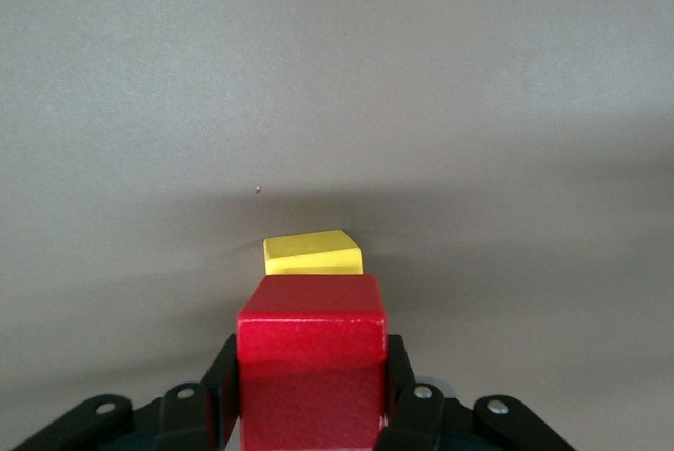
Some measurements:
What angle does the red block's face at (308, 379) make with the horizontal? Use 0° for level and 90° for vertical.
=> 13°
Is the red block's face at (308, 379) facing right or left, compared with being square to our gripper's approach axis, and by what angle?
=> Right by 1°
